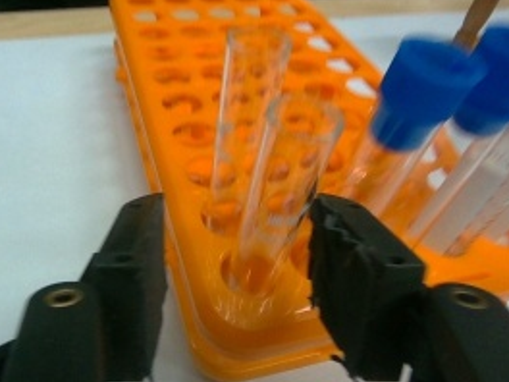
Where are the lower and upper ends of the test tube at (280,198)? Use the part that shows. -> (247,294) and (313,98)
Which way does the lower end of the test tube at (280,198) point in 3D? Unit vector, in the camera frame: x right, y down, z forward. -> (-0.20, 0.74, 0.64)
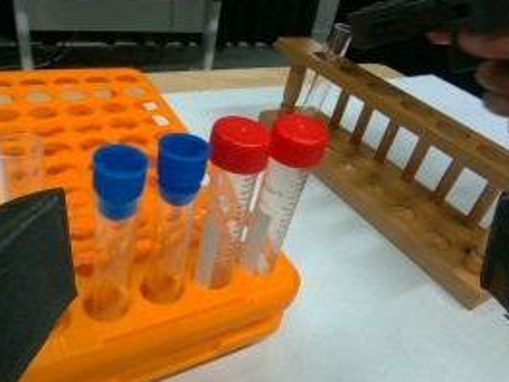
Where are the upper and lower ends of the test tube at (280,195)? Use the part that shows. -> (307,116) and (253,273)
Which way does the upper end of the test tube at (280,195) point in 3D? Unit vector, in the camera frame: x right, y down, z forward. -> (0.22, -0.76, -0.61)
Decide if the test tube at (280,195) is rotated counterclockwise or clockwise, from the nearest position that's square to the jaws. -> CW.
